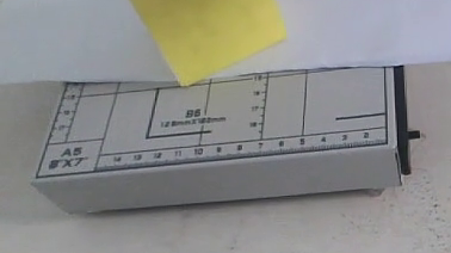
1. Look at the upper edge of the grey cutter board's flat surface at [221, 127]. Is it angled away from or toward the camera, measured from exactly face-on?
Away
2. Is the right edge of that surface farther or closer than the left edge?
Closer
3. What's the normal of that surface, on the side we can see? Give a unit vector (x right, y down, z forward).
[-0.35, -0.62, -0.70]
